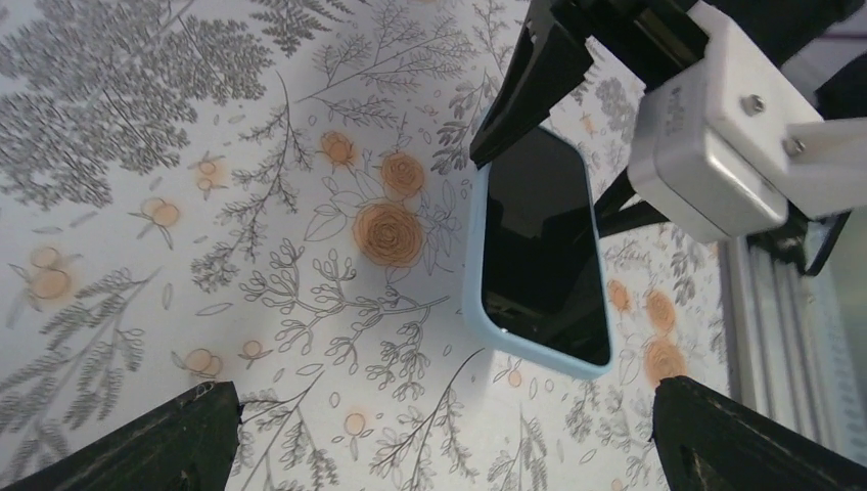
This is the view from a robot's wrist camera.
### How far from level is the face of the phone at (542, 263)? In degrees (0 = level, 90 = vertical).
9°

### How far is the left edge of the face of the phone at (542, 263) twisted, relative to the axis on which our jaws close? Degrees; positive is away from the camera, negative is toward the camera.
-30

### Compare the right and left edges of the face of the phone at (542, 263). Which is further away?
the right edge

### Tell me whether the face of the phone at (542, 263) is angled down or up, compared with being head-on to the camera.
up

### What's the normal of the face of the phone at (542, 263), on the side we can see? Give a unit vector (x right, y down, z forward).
[0.47, -0.50, -0.73]

